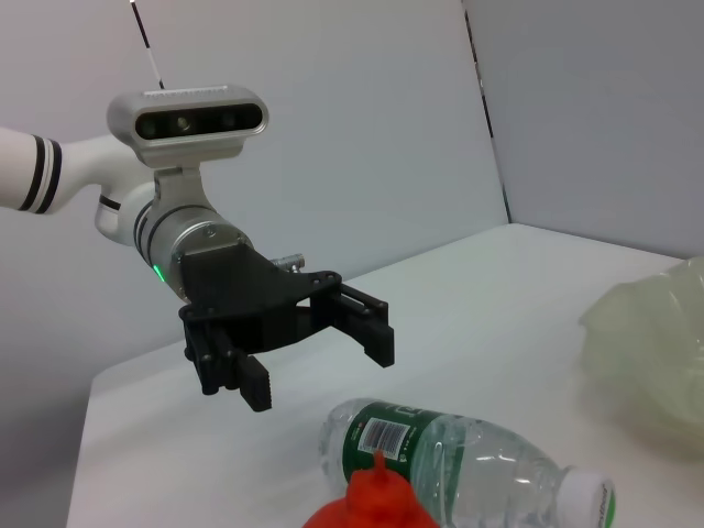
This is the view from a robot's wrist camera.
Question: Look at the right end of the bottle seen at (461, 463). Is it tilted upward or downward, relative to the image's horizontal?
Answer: Down

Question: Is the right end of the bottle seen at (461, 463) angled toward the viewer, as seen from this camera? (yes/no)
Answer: Yes

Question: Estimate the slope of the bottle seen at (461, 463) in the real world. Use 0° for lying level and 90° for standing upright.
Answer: 12°

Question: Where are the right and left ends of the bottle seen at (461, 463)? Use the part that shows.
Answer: (613, 518) and (326, 415)

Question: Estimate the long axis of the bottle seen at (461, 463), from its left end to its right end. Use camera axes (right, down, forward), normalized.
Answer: x=0.81, y=0.15, z=-0.57

